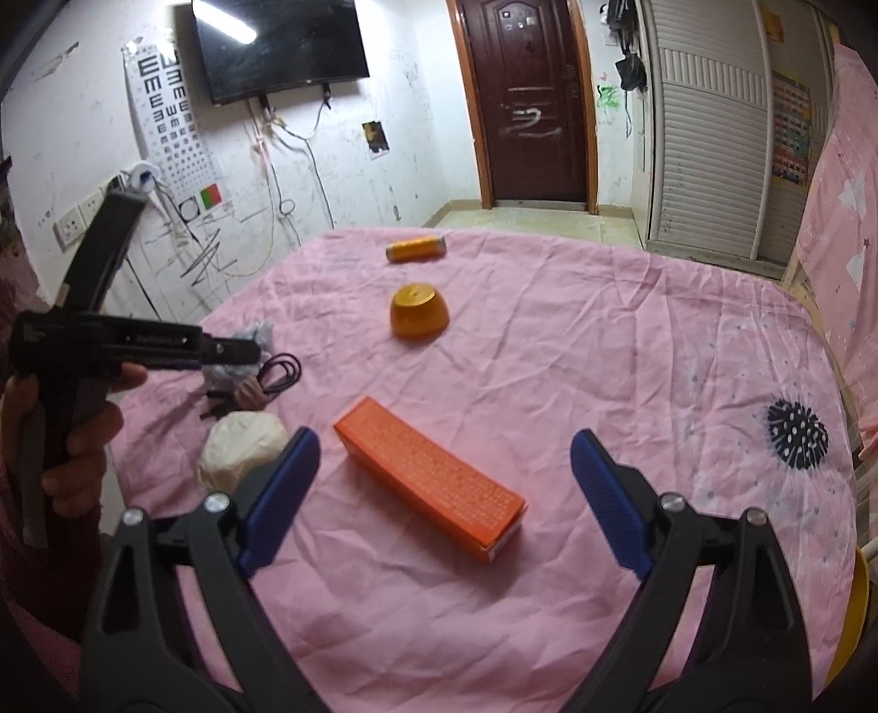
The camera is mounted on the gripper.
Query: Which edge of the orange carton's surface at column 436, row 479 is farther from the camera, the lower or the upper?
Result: The upper edge.
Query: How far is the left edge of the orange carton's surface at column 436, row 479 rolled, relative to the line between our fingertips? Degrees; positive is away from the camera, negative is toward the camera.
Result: 8
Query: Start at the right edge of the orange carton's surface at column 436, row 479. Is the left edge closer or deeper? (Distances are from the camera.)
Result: Deeper.
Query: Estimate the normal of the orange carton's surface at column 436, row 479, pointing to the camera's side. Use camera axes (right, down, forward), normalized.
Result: (-0.14, -0.74, -0.65)
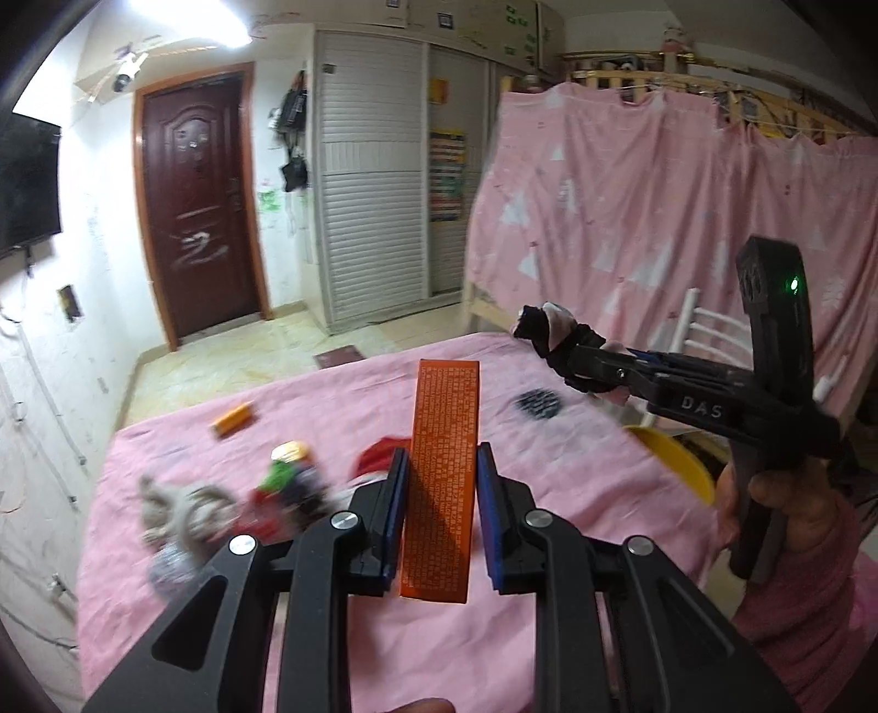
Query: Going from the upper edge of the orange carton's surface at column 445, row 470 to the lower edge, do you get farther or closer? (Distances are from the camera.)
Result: Closer.
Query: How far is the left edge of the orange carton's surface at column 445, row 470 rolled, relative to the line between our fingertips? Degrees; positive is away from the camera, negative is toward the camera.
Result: 7
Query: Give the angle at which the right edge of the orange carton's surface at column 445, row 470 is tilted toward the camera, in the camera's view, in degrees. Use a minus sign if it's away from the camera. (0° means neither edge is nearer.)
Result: 6
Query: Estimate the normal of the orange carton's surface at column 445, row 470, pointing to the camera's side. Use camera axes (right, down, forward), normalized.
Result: (-0.12, -0.59, -0.80)
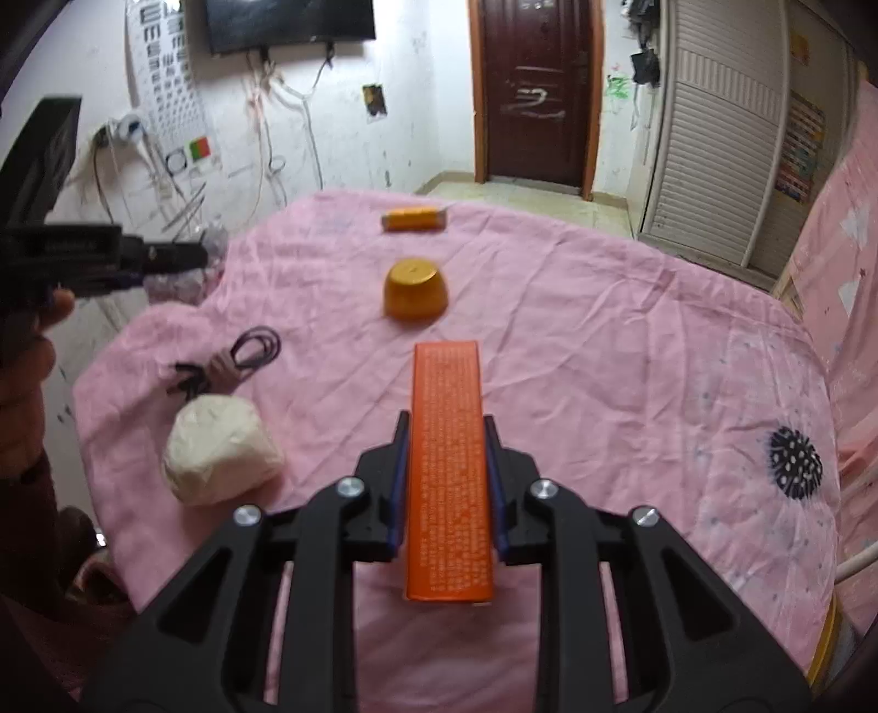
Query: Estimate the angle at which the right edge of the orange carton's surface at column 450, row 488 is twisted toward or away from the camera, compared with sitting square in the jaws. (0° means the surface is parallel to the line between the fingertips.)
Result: Toward the camera by 3°.
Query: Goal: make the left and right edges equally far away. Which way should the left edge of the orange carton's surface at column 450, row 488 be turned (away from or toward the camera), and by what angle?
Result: Turn it toward the camera by 2°.
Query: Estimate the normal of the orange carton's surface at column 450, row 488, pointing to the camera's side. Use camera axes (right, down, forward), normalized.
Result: (-0.07, -0.63, -0.77)
